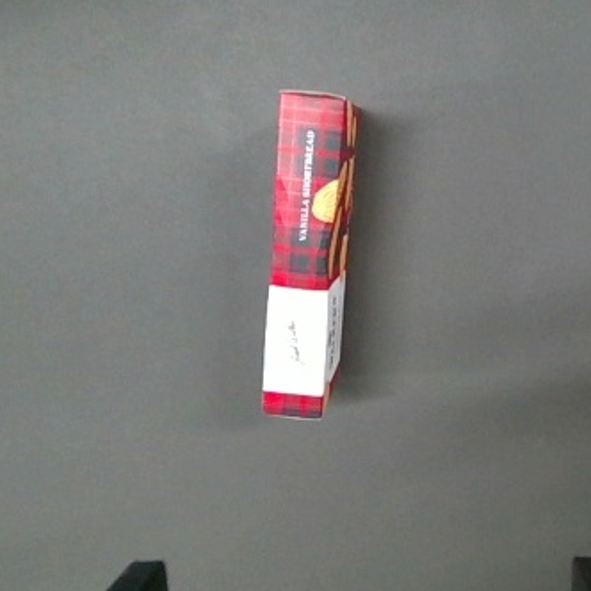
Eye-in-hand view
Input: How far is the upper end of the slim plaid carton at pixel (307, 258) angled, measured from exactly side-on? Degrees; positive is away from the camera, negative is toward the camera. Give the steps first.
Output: Ends: upper (322, 93); lower (294, 416)
Axis, lower to upper (right, down, forward): [0.08, -0.98, -0.18]
Result: -8
